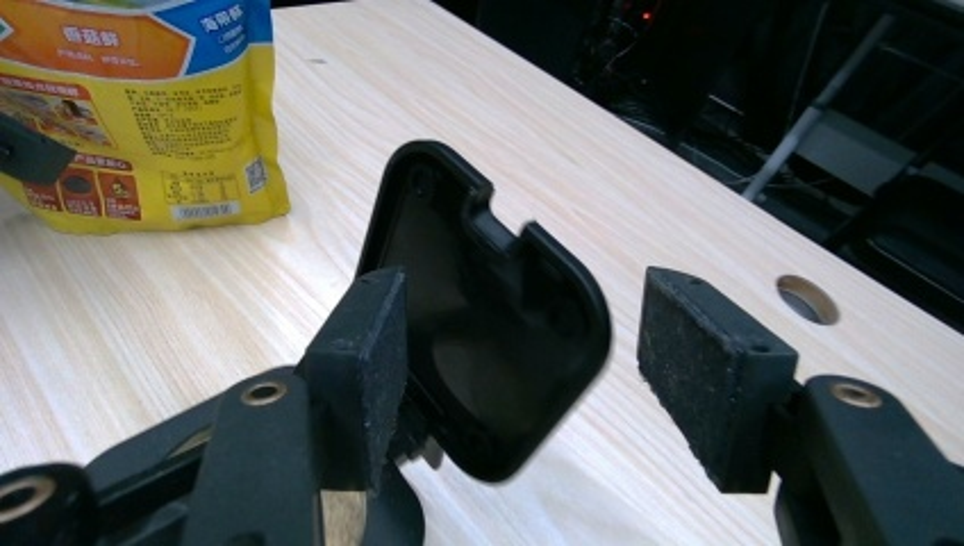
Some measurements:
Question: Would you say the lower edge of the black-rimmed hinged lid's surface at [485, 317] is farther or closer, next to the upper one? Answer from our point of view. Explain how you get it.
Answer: Normal (right, down, forward): x=-0.68, y=0.24, z=-0.69
Result: farther

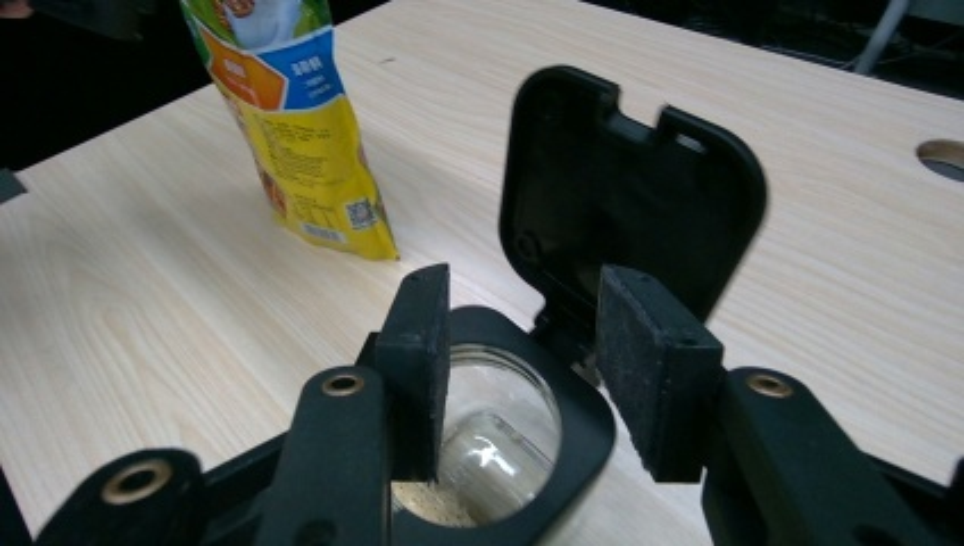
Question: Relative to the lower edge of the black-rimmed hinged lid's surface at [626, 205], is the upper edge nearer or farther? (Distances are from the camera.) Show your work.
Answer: Normal (right, down, forward): x=-0.73, y=0.42, z=-0.53
Result: nearer

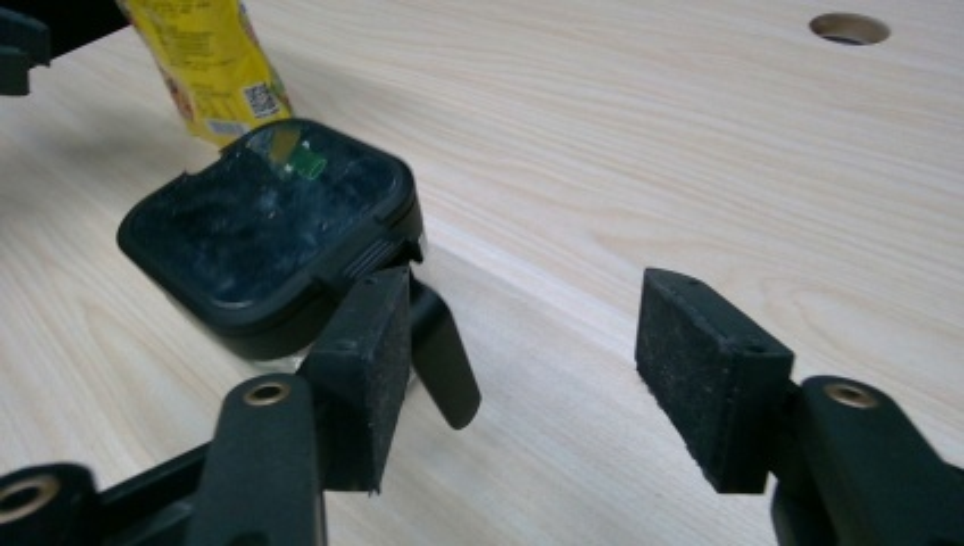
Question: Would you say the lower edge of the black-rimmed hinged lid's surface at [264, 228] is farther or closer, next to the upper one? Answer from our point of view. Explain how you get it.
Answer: Normal (right, down, forward): x=-0.09, y=-0.62, z=-0.78
Result: closer

